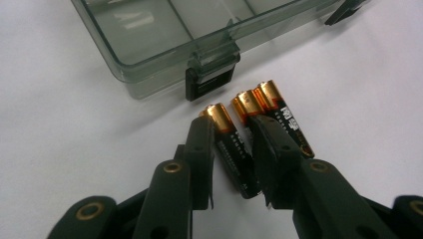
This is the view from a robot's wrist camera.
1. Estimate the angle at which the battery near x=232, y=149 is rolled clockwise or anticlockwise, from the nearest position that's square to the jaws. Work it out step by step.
Ends: upper x=214, y=103; lower x=251, y=197
Axis, lower to upper (right, down, forward): [-0.36, -0.93, 0.10]
Fingers: [0.00, -0.30, 0.95]
Result: anticlockwise by 23°
